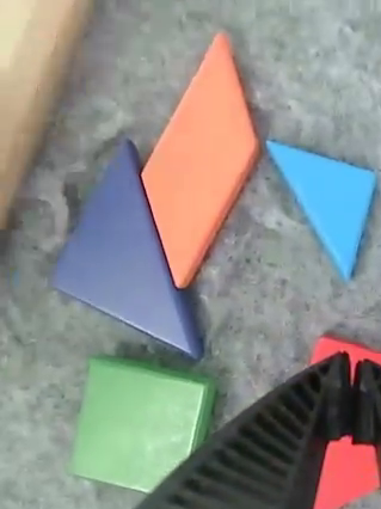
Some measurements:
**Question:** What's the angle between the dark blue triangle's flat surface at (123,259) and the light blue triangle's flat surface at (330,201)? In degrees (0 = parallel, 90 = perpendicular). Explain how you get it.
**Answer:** Normal (right, down, forward): [-0.27, -0.04, -0.96]
Other normal: [-0.25, -0.03, -0.97]
Result: 1°

